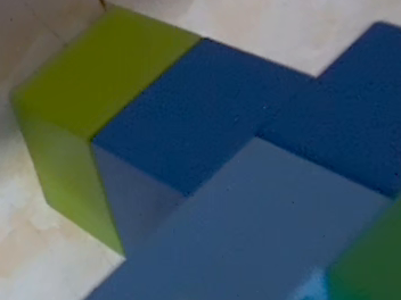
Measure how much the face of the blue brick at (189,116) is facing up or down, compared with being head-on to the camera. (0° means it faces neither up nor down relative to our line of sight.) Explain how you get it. Normal (right, down, forward): x=-0.20, y=-0.61, z=-0.77
Result: 40 degrees up.
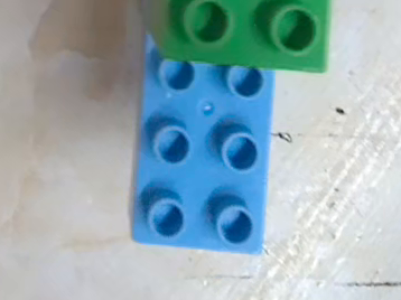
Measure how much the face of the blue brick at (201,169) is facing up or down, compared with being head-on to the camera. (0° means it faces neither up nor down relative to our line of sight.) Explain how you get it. Normal (right, down, forward): x=0.13, y=0.24, z=-0.96
Result: 15 degrees down.
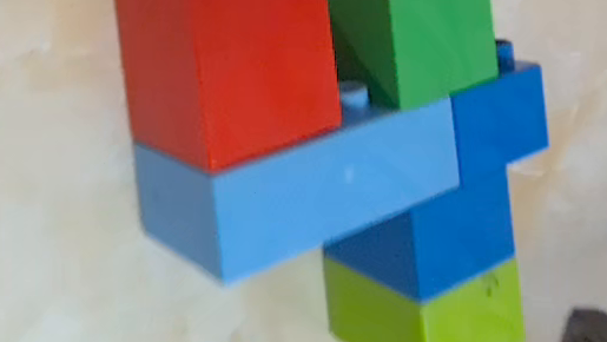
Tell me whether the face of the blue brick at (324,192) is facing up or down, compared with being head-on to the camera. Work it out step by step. Normal (right, down, forward): x=0.63, y=0.16, z=-0.76
Result: Down.
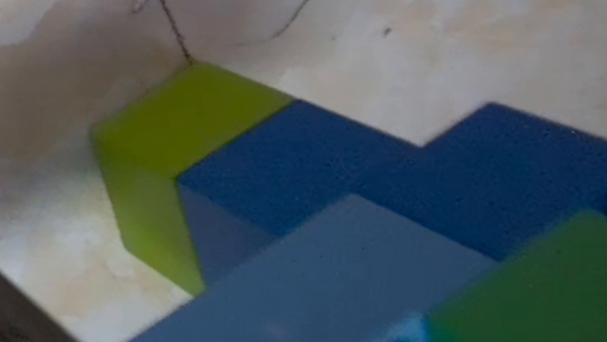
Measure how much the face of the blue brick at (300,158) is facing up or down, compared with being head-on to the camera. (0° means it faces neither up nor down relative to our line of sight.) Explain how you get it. Normal (right, down, forward): x=-0.17, y=-0.70, z=-0.69
Result: 46 degrees up.
